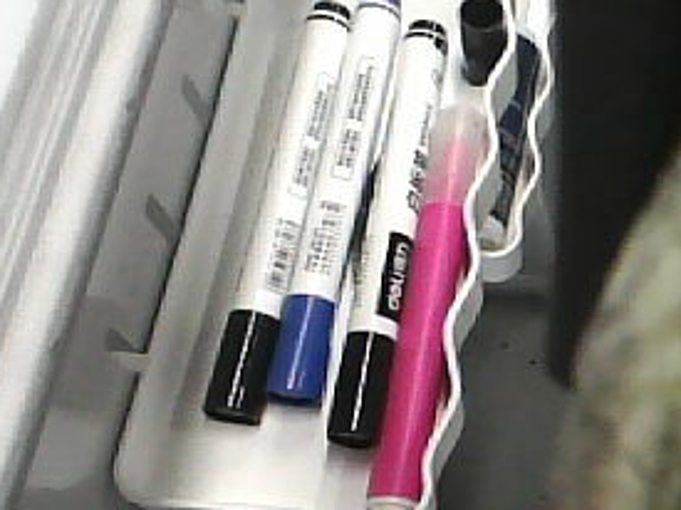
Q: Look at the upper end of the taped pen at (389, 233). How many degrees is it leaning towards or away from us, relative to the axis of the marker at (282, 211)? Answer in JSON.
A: {"direction": "away", "degrees": 3}
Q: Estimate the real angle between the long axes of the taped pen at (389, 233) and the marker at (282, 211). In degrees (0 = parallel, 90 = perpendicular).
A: 4 deg
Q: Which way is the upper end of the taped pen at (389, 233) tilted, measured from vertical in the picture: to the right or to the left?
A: right
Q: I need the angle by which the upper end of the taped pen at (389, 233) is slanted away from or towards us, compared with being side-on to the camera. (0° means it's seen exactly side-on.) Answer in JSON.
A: {"direction": "away", "degrees": 29}
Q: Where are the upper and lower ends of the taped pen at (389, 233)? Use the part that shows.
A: (426, 20) and (350, 446)
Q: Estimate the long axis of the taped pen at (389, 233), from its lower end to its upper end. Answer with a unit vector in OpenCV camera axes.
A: (0.17, -0.88, 0.45)
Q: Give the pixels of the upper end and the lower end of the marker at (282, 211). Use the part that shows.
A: (336, 2) and (226, 421)
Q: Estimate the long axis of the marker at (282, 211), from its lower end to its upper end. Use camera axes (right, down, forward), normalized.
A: (0.20, -0.89, 0.40)
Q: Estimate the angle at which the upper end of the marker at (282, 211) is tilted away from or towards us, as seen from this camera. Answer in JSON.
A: {"direction": "away", "degrees": 25}
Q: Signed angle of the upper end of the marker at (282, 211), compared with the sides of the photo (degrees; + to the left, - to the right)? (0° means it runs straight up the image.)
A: -15
